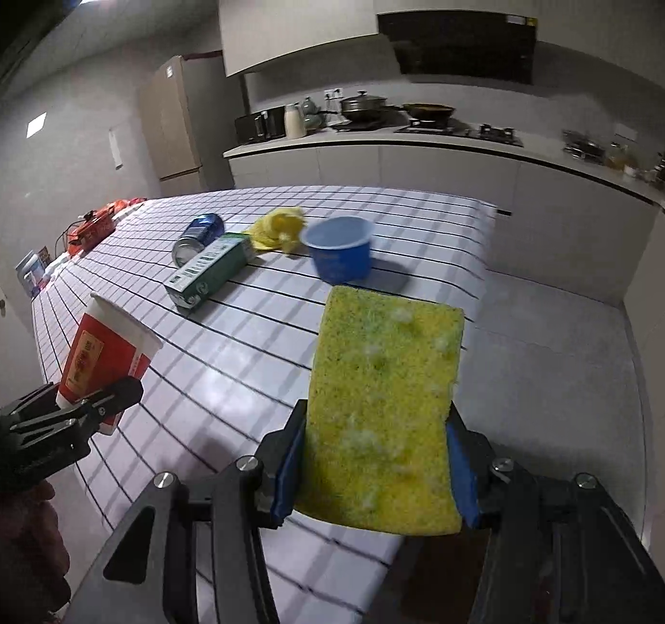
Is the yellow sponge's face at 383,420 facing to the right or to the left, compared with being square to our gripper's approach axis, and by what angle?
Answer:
2 degrees right
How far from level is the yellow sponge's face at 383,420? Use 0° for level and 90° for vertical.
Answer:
16 degrees
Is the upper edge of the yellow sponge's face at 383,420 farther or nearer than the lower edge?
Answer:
farther
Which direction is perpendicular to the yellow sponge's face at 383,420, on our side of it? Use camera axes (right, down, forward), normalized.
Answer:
[-0.09, -0.53, -0.84]
